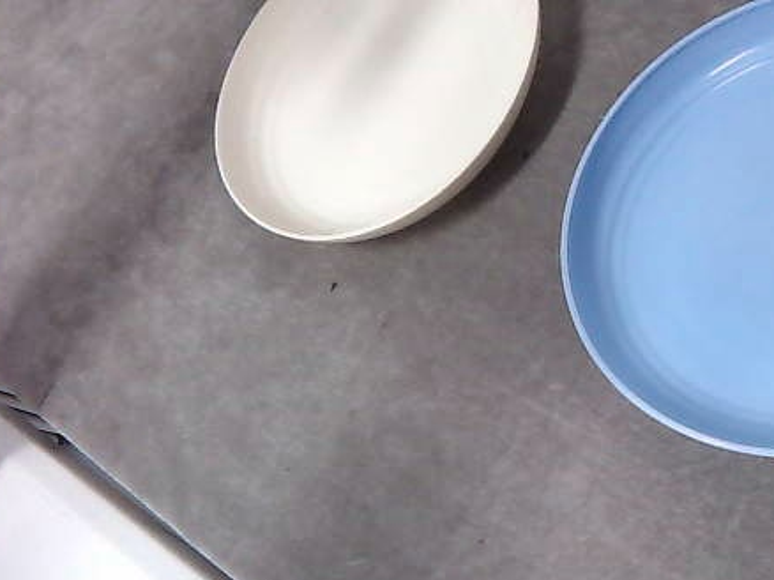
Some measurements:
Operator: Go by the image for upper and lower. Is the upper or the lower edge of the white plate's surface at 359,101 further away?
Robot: the upper edge
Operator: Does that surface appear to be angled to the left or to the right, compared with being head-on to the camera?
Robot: to the left
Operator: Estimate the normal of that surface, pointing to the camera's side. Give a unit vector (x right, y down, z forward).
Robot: x=-0.59, y=-0.42, z=-0.69
